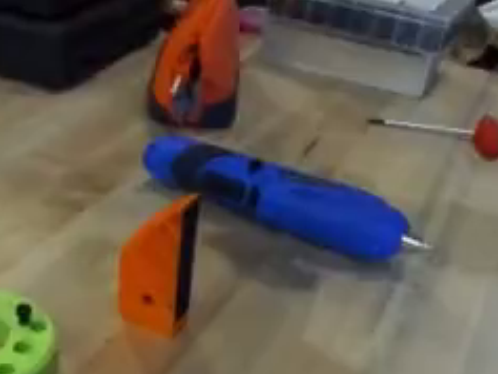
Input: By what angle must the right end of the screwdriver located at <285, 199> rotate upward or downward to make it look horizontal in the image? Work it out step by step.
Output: Ends: right <428, 250>; left <146, 149>
Result: turn it up by 20°
